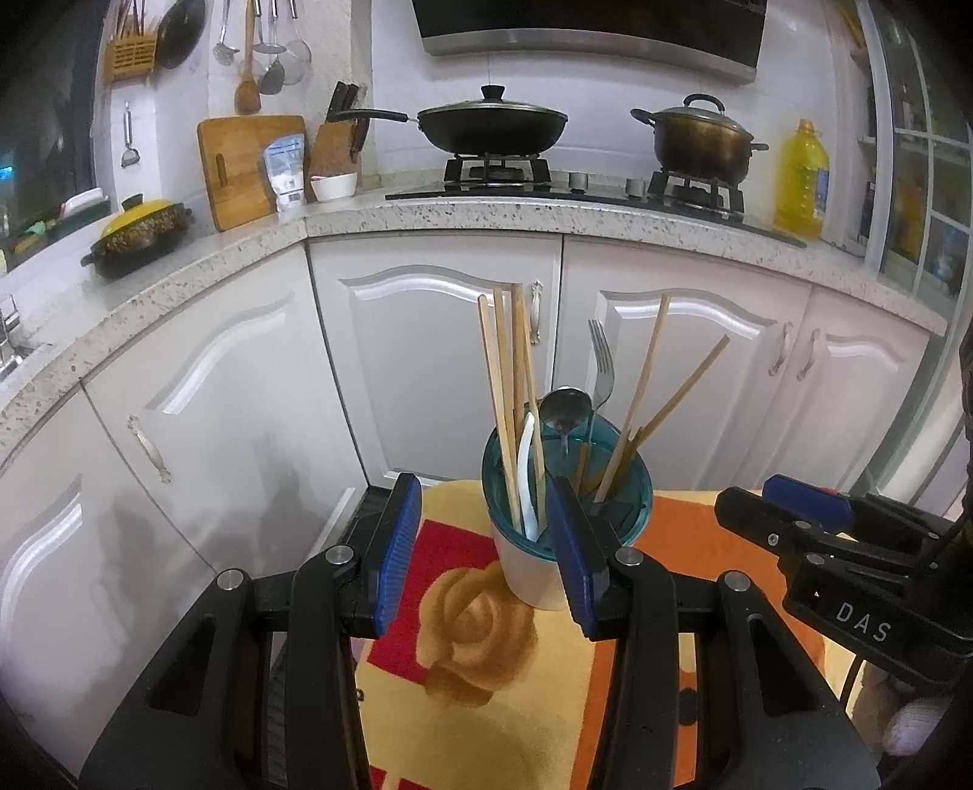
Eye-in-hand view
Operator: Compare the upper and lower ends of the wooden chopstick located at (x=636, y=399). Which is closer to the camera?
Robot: upper
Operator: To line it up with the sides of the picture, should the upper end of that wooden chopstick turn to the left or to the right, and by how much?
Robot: turn it left by 18°
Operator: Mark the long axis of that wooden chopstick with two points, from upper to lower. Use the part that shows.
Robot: (x=667, y=293) and (x=597, y=503)
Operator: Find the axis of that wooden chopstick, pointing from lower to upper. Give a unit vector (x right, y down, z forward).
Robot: x=0.17, y=-0.91, z=-0.37
